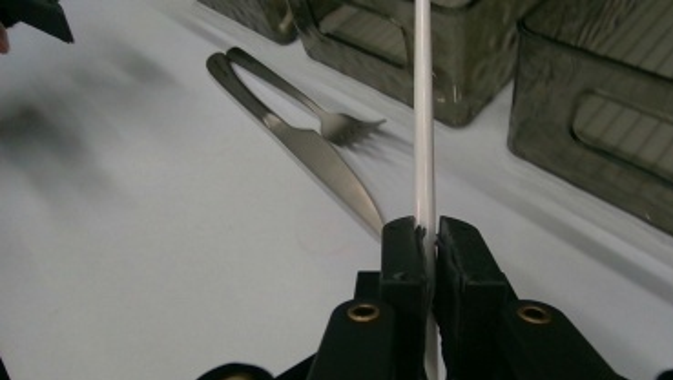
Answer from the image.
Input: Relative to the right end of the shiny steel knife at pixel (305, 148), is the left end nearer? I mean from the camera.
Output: No.
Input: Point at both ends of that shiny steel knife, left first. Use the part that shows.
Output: (206, 61) and (390, 223)
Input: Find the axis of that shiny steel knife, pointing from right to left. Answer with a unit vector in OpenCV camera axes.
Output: x=-0.58, y=-0.53, z=0.62
